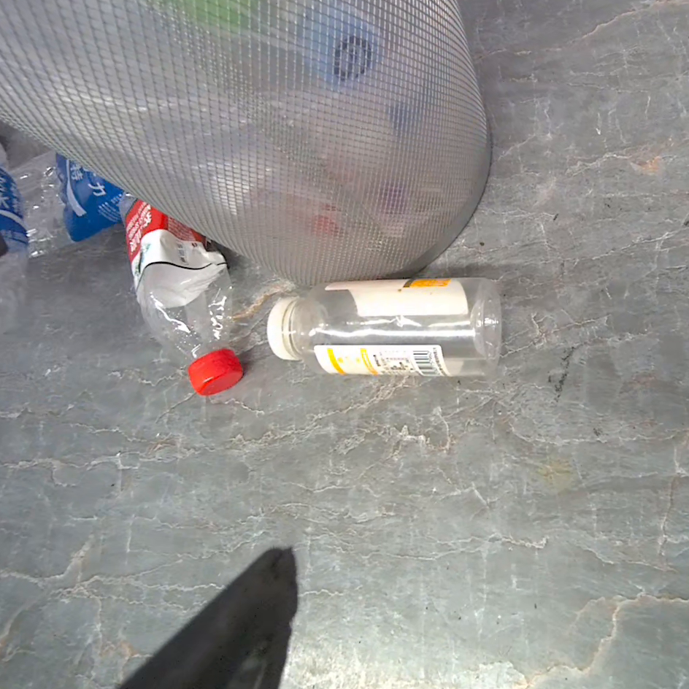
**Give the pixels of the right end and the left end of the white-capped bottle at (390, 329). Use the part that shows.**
(501, 325) and (267, 334)

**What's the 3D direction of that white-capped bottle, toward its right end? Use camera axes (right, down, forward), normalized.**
(0.86, -0.01, -0.51)

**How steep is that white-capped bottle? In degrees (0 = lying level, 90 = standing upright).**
1°

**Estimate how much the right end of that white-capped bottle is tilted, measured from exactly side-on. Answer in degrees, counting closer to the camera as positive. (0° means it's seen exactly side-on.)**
27

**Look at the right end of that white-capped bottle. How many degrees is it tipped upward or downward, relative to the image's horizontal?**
2° up

